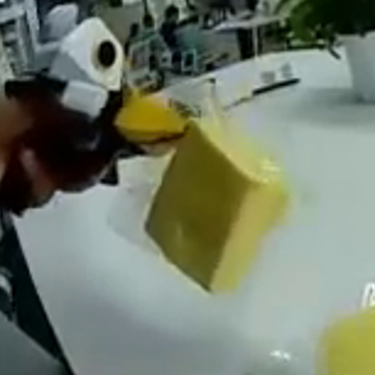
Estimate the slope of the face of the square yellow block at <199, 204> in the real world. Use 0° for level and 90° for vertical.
55 deg.

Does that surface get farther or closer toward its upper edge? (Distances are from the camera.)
Farther.

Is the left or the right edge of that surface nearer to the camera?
Right.

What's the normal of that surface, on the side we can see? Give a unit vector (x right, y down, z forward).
x=-0.68, y=-0.16, z=-0.71

